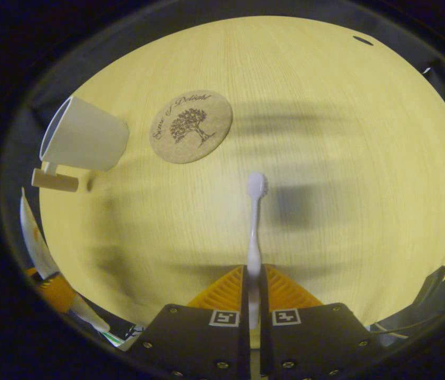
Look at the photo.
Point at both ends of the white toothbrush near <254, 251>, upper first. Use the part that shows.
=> <255, 172> and <252, 329>
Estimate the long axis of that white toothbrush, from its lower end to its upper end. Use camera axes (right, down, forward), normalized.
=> x=0.04, y=-0.97, z=0.22
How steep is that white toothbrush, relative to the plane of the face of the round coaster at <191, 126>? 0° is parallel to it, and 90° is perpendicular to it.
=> 7°.
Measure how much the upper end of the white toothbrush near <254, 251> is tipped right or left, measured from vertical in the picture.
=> 1° right.
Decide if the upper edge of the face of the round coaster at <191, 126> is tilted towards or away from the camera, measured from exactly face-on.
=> Away from the camera.
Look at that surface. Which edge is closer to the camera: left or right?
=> The right edge.
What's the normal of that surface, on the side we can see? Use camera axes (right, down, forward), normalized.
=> x=-0.23, y=-0.10, z=-0.97
